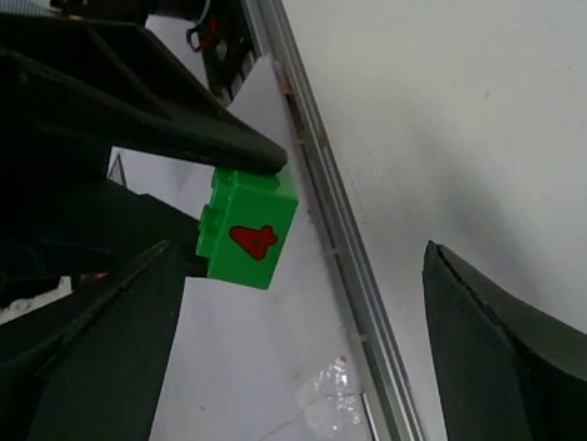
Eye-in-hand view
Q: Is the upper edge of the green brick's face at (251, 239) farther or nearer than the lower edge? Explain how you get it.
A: Normal (right, down, forward): (0.10, 0.43, -0.90)
Result: Nearer
